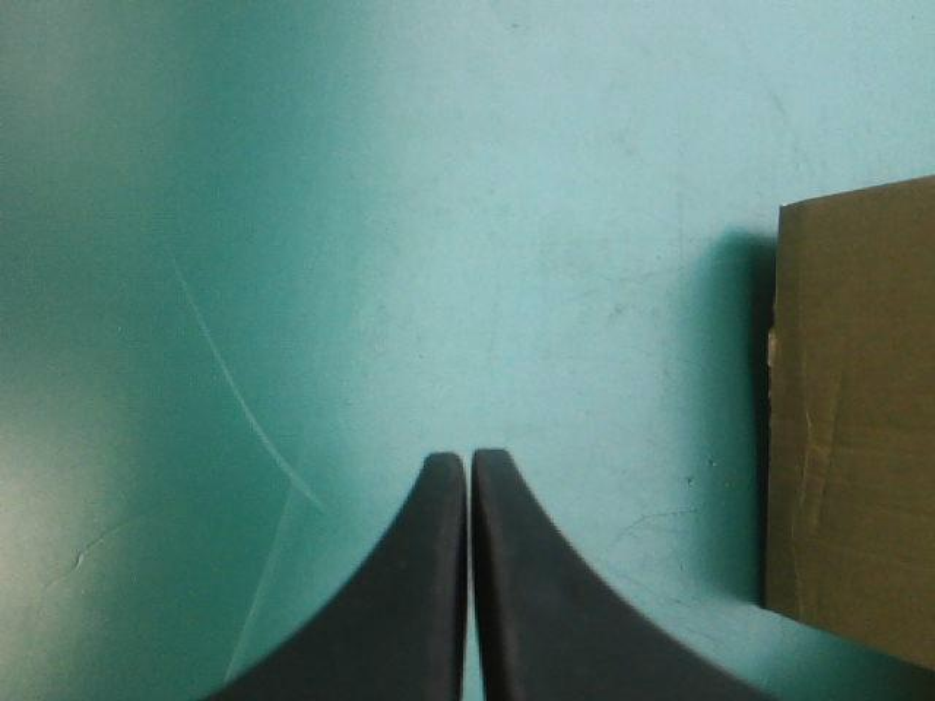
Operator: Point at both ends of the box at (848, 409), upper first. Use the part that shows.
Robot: (858, 182) and (839, 649)
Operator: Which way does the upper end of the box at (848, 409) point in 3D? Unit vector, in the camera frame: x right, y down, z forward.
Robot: (0.06, -1.00, 0.00)
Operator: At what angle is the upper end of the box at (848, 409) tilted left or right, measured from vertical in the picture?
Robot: 2 degrees right
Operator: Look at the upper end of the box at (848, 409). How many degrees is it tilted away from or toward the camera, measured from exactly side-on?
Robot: 3 degrees toward
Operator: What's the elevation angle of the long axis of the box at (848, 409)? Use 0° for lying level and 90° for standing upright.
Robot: 9 degrees
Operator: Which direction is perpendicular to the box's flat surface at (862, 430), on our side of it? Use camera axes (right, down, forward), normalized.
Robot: (-0.93, -0.06, -0.37)
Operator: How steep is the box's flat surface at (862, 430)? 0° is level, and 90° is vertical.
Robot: 82 degrees
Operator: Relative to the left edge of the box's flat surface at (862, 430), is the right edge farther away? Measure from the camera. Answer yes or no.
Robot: no
